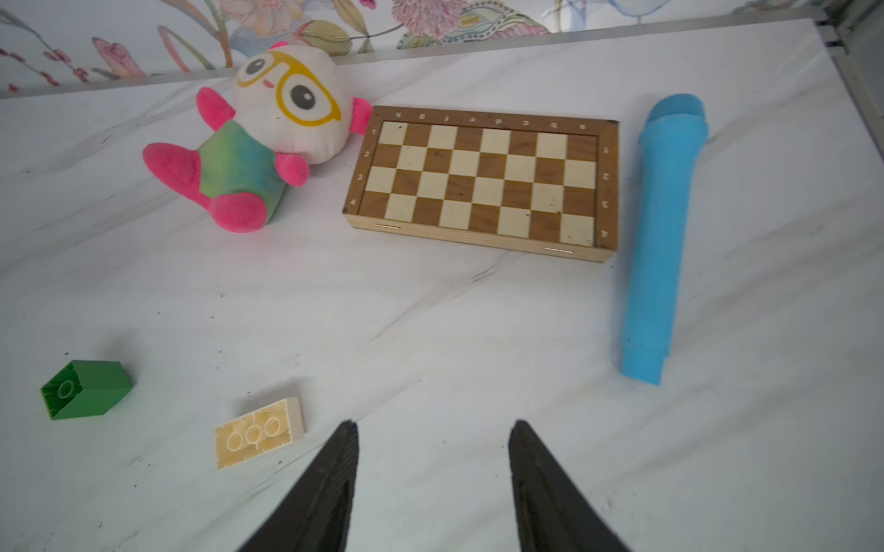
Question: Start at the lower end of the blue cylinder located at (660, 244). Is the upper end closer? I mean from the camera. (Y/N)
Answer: N

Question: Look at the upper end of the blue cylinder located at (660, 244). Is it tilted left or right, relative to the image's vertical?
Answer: Right.

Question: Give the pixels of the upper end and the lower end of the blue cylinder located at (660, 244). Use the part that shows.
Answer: (682, 93) and (639, 379)

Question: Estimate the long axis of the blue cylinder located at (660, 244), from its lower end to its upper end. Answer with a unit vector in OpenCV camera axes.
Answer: (0.29, -0.94, 0.17)

